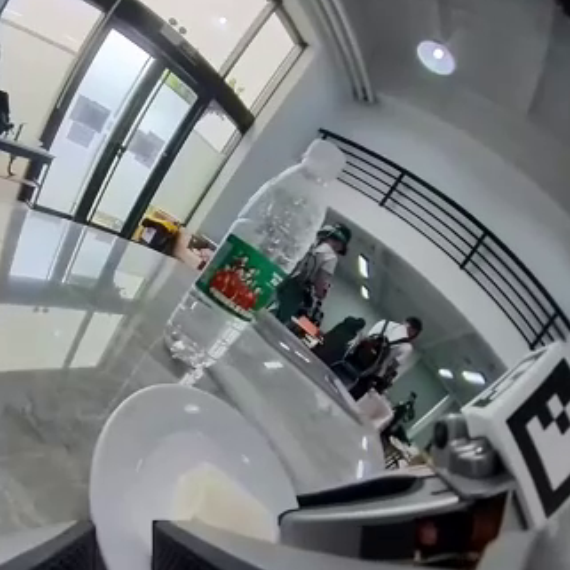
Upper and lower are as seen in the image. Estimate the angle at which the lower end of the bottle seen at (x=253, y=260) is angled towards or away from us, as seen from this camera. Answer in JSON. {"direction": "towards", "degrees": 6}
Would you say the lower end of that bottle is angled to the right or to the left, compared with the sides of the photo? left
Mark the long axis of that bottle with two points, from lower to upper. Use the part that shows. (x=181, y=362) and (x=330, y=142)
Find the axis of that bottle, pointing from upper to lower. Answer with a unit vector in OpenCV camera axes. x=-0.59, y=0.81, z=-0.07
